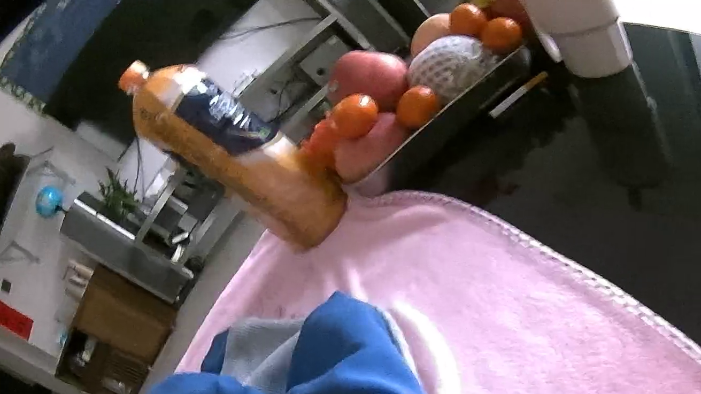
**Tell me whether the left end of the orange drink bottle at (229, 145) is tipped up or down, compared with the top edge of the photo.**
up

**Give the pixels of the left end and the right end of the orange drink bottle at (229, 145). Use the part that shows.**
(125, 71) and (334, 227)

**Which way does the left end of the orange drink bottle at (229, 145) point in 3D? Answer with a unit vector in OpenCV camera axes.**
x=-0.69, y=-0.62, z=-0.36

